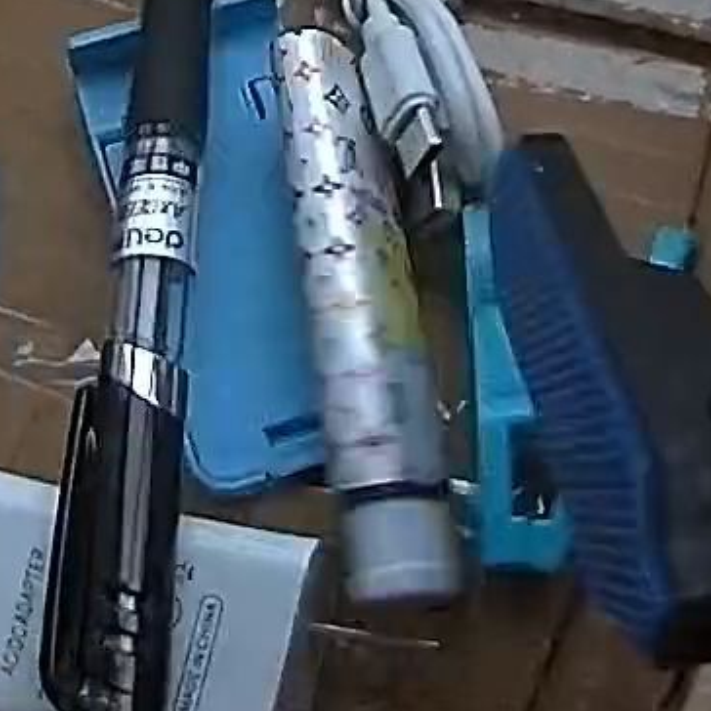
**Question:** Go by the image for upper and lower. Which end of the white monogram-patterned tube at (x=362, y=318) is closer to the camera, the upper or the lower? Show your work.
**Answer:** Ends: lower (x=412, y=607); upper (x=309, y=27)
Axis, upper to lower (right, down, forward): x=0.17, y=0.94, z=-0.29
Result: lower

